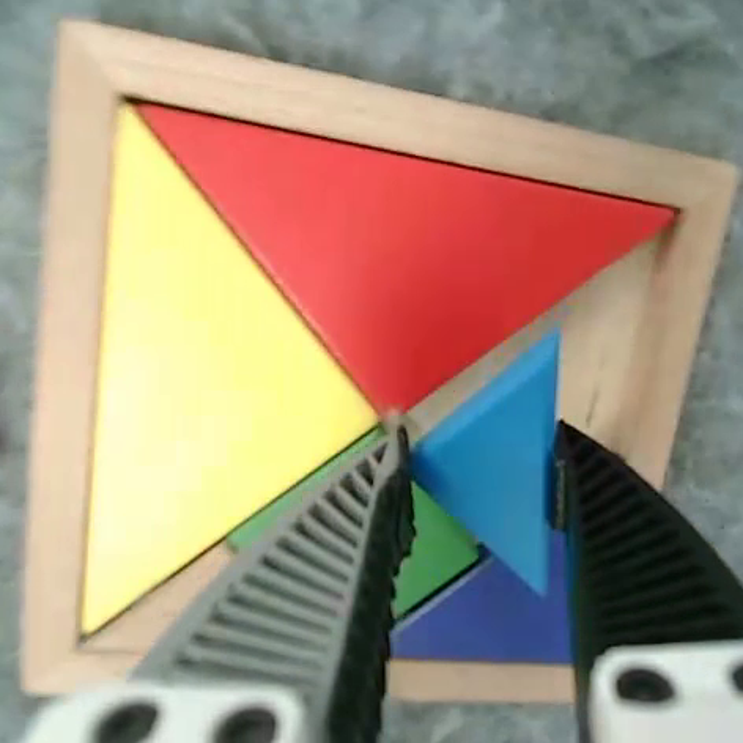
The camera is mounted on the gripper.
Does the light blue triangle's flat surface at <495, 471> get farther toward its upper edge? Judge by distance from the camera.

Nope

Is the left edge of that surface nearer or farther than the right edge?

Farther

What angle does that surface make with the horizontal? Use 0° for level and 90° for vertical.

30 degrees

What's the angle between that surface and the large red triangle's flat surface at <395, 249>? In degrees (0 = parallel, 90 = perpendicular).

26 degrees

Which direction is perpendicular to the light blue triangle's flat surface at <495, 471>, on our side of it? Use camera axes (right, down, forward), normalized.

(-0.42, 0.21, -0.88)

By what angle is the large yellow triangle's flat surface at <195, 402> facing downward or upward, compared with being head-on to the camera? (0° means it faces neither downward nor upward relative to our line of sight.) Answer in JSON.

{"direction": "down", "degrees": 14}

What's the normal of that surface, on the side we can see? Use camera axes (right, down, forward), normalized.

(0.02, 0.20, -0.98)

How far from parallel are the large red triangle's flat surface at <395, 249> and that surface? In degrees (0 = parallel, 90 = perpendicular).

0 degrees

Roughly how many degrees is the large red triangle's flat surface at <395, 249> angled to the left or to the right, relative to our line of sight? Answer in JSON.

{"direction": "right", "degrees": 3}

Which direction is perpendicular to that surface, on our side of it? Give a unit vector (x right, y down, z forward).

(0.02, 0.20, -0.98)

